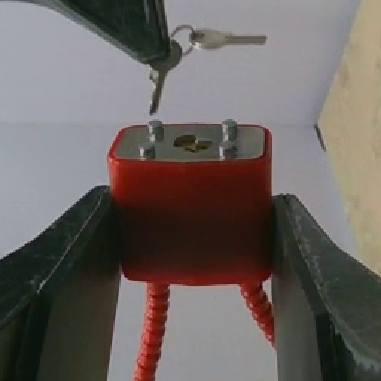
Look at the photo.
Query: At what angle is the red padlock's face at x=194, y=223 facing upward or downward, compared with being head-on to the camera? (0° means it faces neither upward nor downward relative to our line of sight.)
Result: downward by 27 deg
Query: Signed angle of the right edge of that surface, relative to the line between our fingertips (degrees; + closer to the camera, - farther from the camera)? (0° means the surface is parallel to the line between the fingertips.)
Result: 3
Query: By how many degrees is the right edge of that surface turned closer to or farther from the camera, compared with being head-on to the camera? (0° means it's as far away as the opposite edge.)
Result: closer to the camera by 6 deg
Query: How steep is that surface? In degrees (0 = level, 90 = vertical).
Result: 77 deg
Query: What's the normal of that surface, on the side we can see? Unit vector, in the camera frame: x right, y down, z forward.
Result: (-0.10, 0.41, -0.91)
